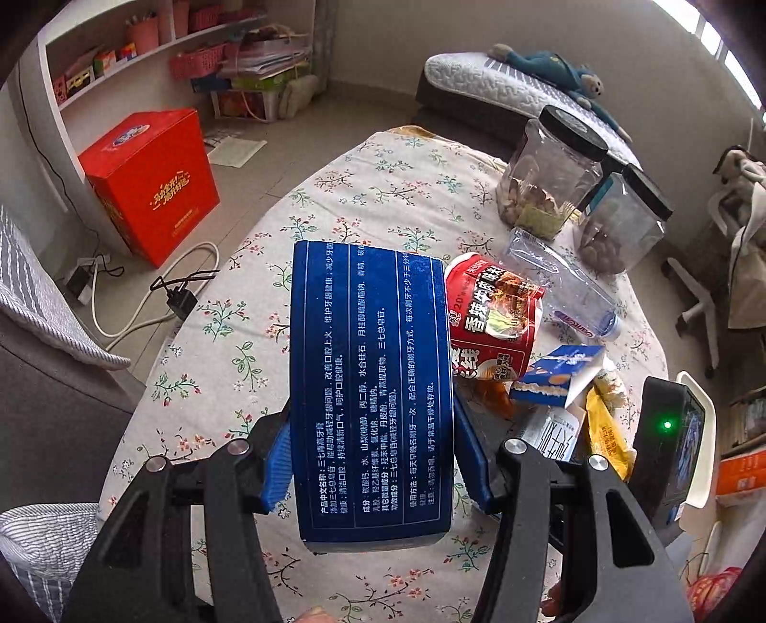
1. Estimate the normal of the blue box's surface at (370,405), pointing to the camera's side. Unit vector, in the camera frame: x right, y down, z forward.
(0.19, -0.24, -0.95)
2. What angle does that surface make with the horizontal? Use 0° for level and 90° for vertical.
15 degrees.
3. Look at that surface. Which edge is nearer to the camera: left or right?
Left.
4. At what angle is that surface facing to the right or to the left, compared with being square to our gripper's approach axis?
10 degrees right.
